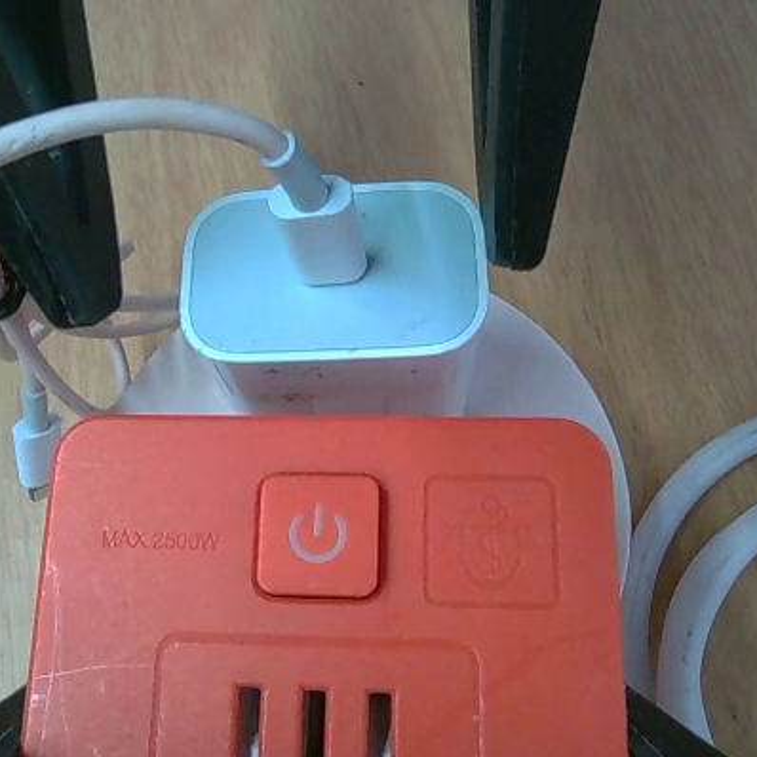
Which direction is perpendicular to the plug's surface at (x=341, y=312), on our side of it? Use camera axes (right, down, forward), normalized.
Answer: x=-0.02, y=-0.37, z=-0.93
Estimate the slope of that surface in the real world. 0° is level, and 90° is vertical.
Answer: 2°
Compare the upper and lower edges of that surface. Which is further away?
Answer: the upper edge
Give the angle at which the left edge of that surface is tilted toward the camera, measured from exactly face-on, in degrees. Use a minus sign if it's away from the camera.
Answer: -4
